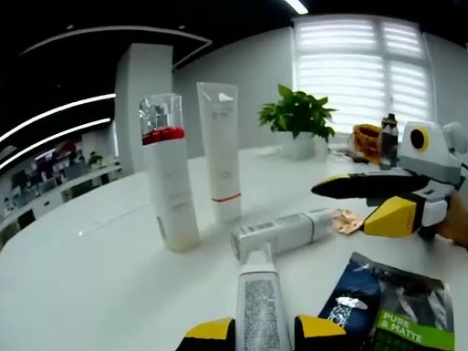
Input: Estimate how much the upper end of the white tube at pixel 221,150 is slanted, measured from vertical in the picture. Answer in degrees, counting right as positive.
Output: -5
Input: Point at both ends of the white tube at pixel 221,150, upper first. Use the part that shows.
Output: 217,80 and 229,222
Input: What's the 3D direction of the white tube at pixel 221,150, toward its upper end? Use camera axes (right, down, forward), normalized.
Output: x=-0.09, y=-0.98, z=-0.17
